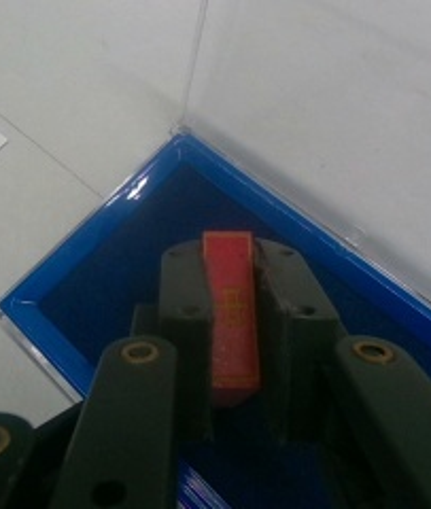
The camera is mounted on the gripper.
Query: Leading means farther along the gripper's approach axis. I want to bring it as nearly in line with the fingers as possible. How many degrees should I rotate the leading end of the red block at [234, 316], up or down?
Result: Turn it down by 45°.
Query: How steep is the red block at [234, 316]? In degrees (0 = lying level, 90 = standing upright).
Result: 6°.
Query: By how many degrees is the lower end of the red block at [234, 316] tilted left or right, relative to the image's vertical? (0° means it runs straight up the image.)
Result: Right by 2°.
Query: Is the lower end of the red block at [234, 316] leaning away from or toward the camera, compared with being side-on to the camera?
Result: Toward the camera.
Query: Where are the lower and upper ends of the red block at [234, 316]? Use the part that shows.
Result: [237, 406] and [230, 231]
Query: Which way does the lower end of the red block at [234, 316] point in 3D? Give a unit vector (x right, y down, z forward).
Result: x=0.02, y=0.89, z=-0.46
